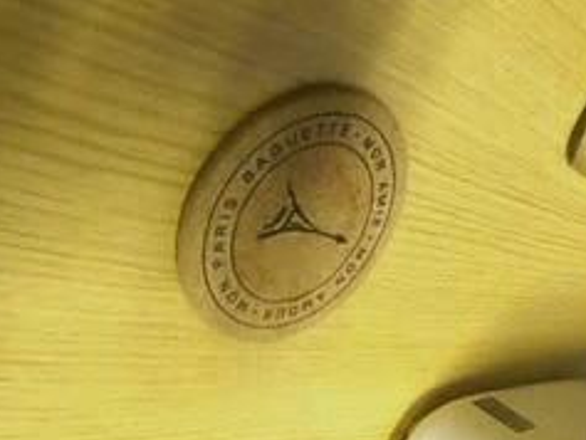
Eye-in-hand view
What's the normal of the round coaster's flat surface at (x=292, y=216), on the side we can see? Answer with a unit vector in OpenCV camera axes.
[0.59, 0.27, -0.76]
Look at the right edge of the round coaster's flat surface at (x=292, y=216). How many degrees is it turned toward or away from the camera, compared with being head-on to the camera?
away by 38°
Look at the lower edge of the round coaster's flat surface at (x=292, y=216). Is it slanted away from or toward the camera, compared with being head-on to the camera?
away
